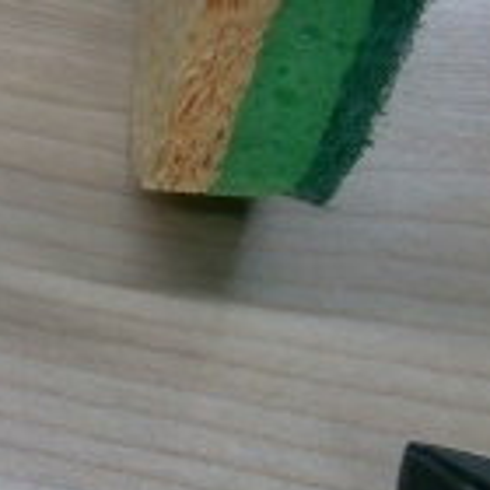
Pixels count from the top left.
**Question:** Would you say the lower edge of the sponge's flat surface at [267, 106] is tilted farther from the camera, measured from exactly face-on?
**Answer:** Yes

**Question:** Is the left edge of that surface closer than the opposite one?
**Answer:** Yes

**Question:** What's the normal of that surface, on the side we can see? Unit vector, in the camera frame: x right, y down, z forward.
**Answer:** (0.12, 0.52, -0.84)

